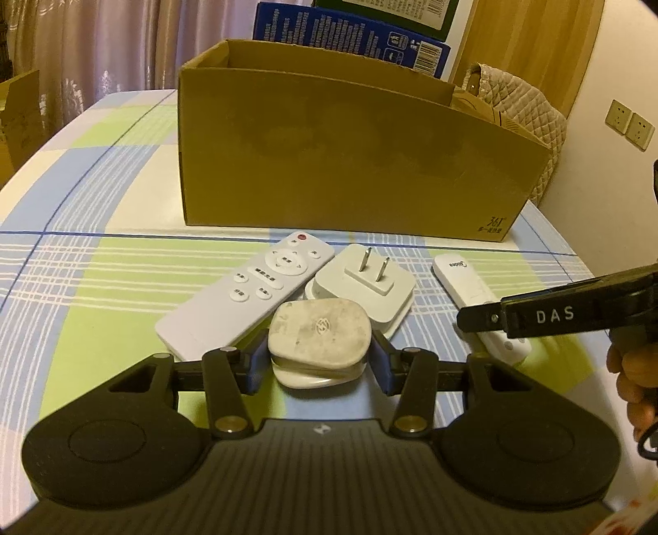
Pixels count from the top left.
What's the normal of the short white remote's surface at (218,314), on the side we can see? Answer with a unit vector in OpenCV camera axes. (0.22, -0.75, -0.62)
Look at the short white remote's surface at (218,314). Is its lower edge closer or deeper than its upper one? closer
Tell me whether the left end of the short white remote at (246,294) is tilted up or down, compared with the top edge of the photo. down
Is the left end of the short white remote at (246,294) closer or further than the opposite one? closer
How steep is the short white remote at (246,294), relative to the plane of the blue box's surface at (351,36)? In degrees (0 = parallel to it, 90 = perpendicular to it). 50°
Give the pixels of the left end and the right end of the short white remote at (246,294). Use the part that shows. (169,352) and (325,236)
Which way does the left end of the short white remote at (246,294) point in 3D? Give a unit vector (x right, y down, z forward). (-0.49, 0.44, -0.75)
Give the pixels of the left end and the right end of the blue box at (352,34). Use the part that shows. (254,19) and (446,64)
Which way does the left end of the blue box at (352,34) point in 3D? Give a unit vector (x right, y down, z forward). (-0.96, -0.06, -0.26)
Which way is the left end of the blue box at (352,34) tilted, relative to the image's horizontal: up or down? up
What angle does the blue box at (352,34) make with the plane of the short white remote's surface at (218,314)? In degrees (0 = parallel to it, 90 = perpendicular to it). 1°
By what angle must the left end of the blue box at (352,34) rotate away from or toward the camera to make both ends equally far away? turn it away from the camera by 14°
